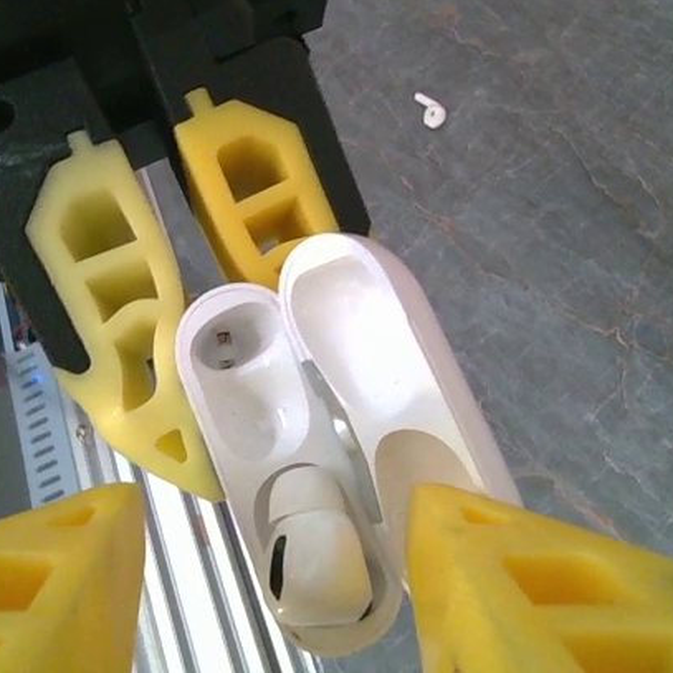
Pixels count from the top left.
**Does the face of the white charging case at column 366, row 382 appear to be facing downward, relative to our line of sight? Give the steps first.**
Normal (right, down, forward): (-0.58, 0.16, -0.80)
Result: yes

